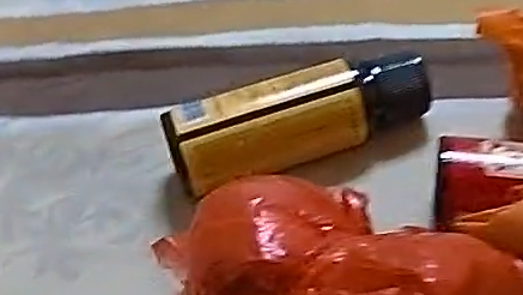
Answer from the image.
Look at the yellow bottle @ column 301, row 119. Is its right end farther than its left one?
yep
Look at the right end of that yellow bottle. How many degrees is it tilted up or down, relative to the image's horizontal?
15 degrees up
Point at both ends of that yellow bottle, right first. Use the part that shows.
column 433, row 84 and column 169, row 155
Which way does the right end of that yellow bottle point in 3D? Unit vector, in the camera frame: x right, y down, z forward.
(0.95, -0.26, 0.16)
